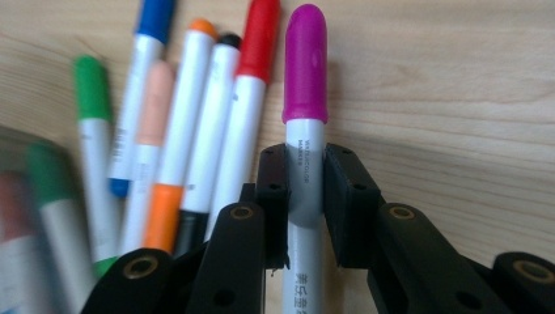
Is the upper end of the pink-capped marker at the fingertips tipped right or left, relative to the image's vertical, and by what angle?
0 degrees
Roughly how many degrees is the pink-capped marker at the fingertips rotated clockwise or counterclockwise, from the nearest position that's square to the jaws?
Clockwise by 1 degree
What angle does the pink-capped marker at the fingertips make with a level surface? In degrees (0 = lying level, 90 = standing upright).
1 degree
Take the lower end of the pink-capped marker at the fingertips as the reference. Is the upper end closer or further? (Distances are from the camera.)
Further
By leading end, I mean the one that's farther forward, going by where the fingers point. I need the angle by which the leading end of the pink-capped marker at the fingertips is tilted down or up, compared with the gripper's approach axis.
Up by 64 degrees
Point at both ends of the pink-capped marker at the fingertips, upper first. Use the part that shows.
[306, 4] and [305, 313]
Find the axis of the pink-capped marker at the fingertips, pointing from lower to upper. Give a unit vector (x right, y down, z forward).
(0.02, -0.99, 0.13)
